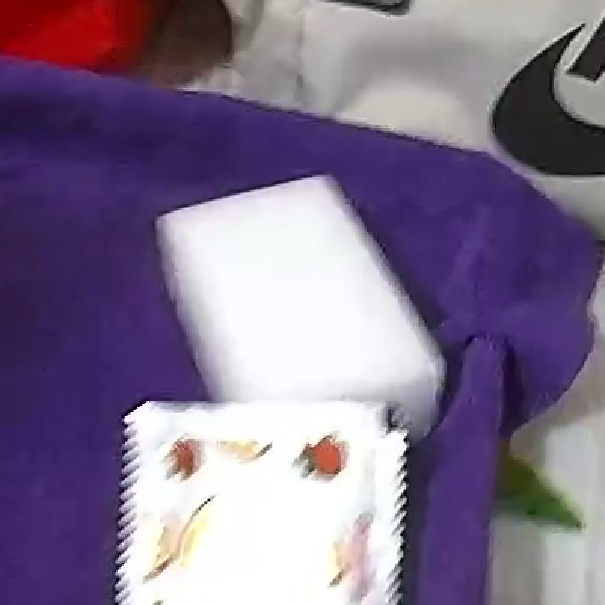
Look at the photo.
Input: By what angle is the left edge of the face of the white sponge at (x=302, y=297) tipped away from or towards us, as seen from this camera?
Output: Away from us by 2°
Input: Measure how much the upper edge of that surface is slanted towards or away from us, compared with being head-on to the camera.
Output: Away from us by 44°
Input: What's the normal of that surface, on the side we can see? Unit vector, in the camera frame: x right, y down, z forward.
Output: (-0.02, -0.69, -0.72)
